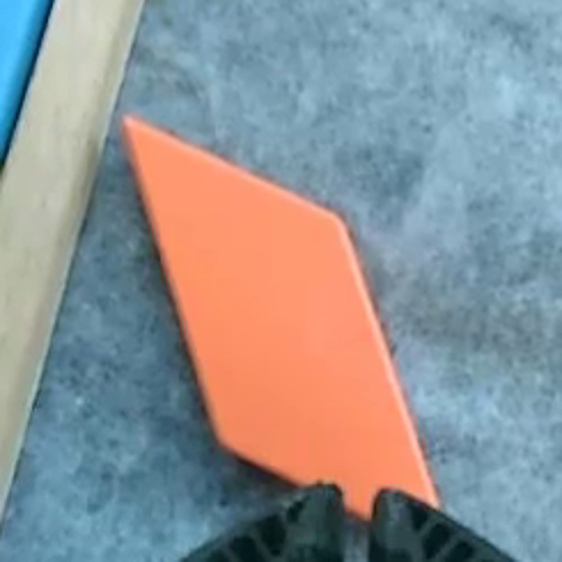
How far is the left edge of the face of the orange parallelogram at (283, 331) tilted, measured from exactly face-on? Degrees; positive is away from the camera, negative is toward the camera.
2
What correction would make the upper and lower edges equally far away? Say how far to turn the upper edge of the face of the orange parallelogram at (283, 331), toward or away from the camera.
Turn it toward the camera by 8 degrees
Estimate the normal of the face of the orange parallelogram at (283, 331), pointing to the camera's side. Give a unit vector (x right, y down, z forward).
[-0.04, -0.18, -0.98]
